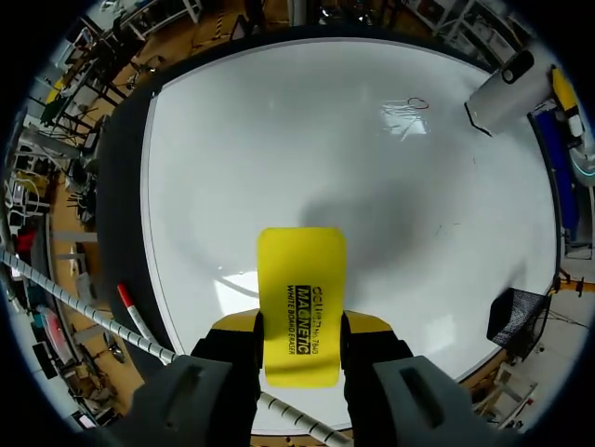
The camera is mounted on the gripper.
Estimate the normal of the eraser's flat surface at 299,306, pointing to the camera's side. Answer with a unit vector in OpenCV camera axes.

[-0.06, -0.09, -0.99]

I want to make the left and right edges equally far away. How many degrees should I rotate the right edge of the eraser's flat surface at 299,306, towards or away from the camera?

turn it away from the camera by 3°

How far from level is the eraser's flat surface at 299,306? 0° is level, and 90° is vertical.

2°

